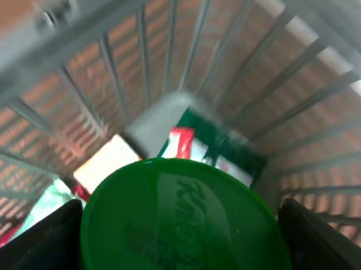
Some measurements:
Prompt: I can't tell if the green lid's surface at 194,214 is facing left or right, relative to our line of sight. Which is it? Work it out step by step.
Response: Normal (right, down, forward): [0.19, -0.59, -0.79]
Result: right

